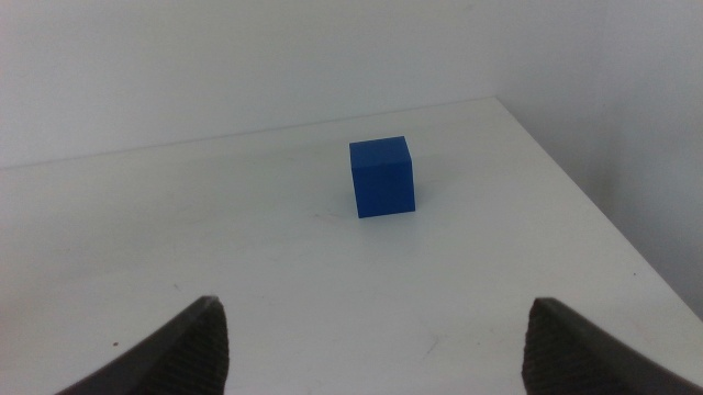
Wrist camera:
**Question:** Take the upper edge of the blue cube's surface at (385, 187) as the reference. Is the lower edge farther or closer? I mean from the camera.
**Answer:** Farther

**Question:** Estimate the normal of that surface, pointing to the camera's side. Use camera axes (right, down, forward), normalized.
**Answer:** x=0.06, y=0.58, z=-0.81

